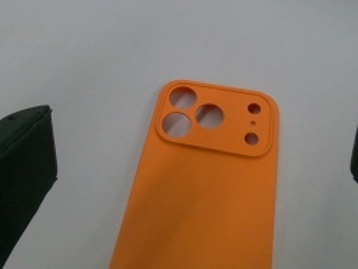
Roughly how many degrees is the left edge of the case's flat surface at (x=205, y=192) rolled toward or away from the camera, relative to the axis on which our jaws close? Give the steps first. Normal (right, down, forward): x=-0.02, y=-0.42, z=-0.91
Line between the fingertips: x=1.00, y=0.00, z=0.03
Result: 3 degrees away
